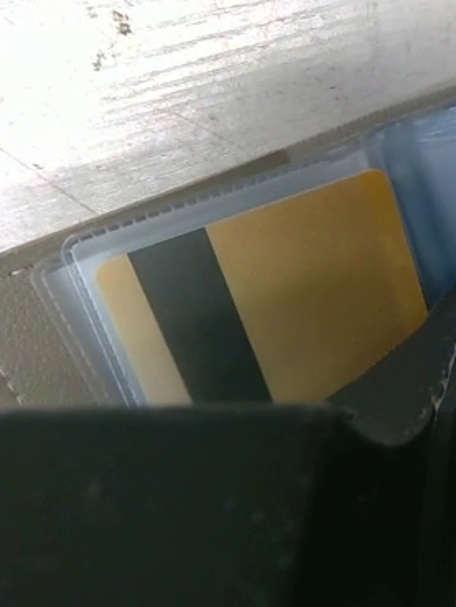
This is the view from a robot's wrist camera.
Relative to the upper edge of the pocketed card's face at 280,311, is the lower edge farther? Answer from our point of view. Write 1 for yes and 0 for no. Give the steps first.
Normal (right, down, forward): (0.10, 0.24, -0.97)
Result: 1

